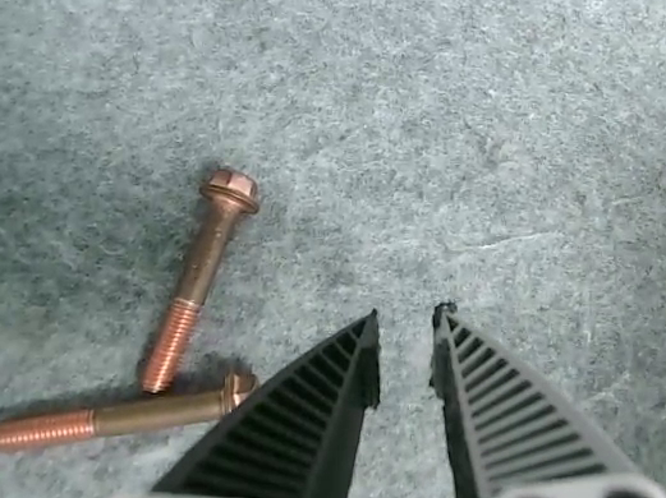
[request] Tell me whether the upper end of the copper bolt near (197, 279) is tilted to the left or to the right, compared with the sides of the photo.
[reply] Right
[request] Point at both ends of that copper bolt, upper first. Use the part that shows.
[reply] (240, 173) and (151, 392)
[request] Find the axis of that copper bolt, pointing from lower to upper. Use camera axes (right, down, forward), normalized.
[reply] [0.32, -0.92, 0.21]
